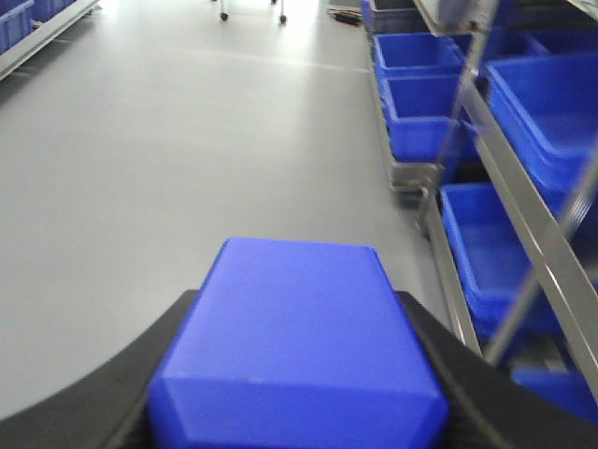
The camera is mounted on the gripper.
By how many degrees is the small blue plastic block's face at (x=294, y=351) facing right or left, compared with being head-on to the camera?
right by 5 degrees

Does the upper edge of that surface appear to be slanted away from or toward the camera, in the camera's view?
away

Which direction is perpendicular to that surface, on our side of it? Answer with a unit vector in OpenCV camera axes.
[0.06, -0.90, -0.42]

